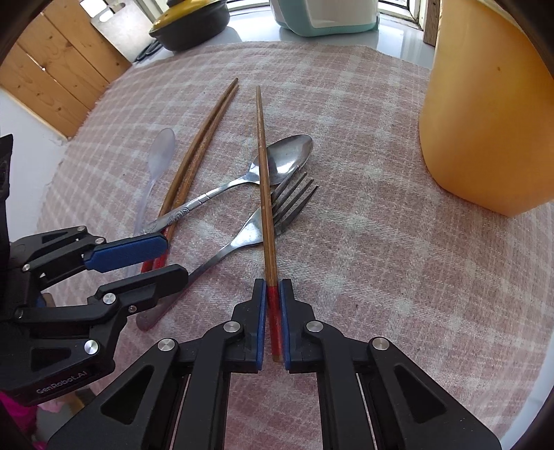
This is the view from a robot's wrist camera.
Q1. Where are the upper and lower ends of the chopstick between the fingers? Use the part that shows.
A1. (x=258, y=85) and (x=278, y=361)

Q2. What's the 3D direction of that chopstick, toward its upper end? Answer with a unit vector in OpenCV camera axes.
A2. x=-0.08, y=-0.94, z=0.32

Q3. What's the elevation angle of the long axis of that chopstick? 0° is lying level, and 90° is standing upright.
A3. 2 degrees

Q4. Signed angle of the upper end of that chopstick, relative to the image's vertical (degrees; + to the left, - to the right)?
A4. 4

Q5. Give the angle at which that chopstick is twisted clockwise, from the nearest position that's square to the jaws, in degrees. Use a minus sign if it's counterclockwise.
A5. -5

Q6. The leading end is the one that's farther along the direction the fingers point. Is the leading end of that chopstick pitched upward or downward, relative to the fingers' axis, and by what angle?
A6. upward by 58 degrees

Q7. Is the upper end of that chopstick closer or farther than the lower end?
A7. farther

